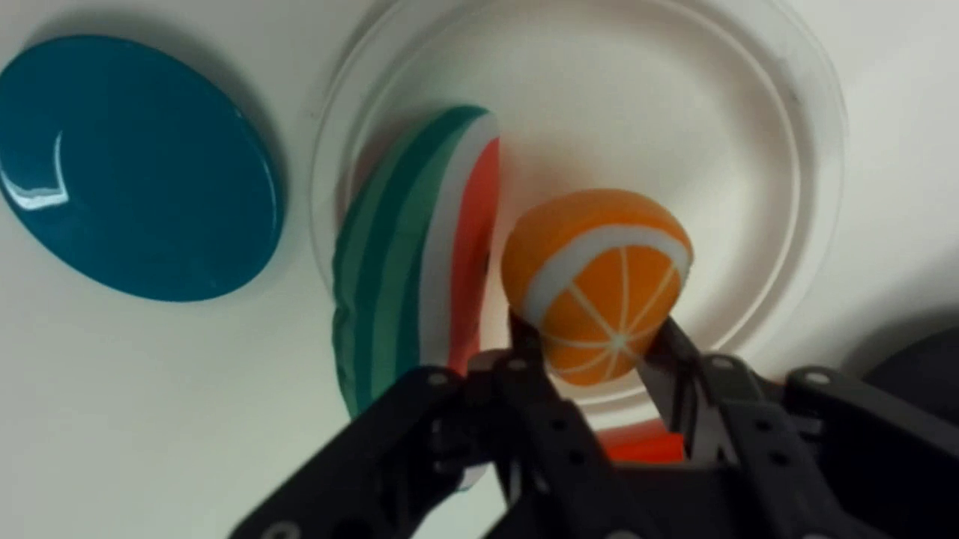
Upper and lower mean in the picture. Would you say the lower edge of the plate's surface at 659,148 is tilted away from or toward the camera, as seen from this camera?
away
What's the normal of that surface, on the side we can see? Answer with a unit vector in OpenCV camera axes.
(-0.05, 0.48, -0.87)
